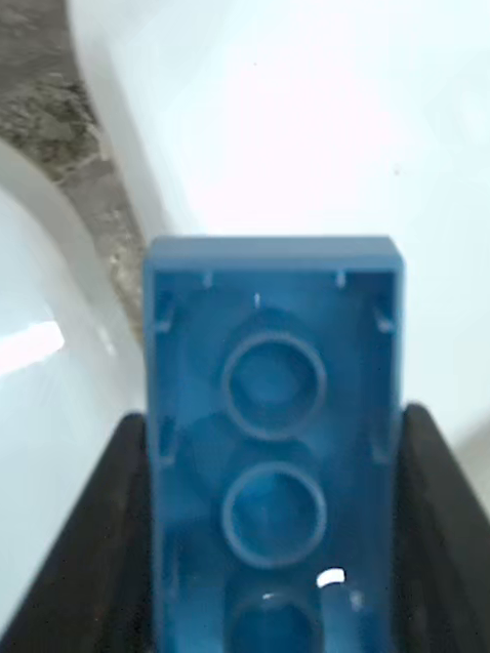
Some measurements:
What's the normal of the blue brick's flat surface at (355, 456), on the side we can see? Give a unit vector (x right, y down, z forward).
[-0.04, 0.32, -0.95]
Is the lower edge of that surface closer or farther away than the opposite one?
farther away
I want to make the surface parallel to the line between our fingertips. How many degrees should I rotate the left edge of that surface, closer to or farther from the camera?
turn it 1 degree closer to the camera
